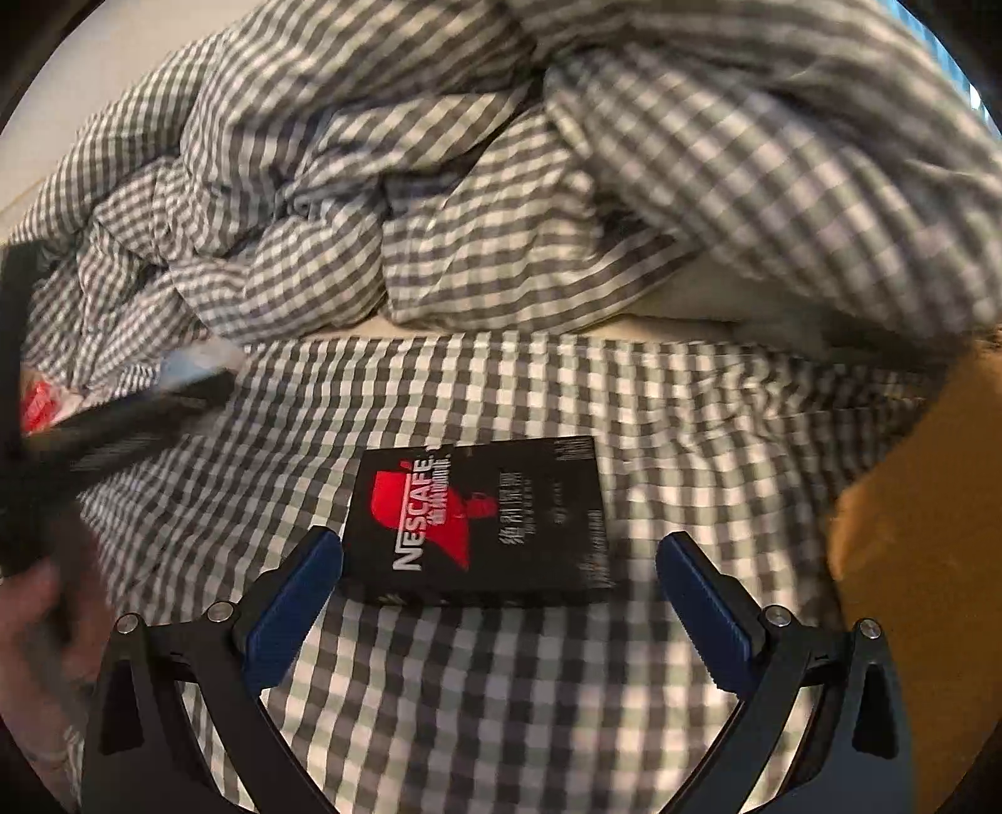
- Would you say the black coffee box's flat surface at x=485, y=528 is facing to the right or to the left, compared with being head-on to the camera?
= left
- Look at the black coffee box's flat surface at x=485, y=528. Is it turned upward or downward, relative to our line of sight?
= up
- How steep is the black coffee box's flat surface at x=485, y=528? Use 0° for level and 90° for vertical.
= 2°
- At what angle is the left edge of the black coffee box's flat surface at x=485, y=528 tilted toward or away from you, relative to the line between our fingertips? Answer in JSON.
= {"direction": "away", "degrees": 7}
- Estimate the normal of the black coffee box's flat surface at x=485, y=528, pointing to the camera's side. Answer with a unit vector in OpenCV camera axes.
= x=-0.12, y=-0.64, z=-0.76
